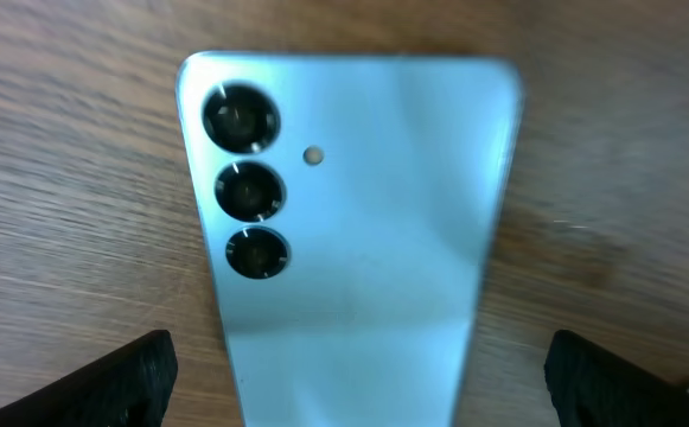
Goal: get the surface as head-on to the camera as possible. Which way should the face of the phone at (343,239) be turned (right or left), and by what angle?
turn it 1° left
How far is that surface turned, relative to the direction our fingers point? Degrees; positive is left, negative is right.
-4
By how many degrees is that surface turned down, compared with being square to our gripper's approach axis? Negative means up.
2
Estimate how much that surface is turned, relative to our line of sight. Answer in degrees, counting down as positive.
31
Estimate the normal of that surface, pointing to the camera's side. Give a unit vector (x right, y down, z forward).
x=0.02, y=0.47, z=-0.88
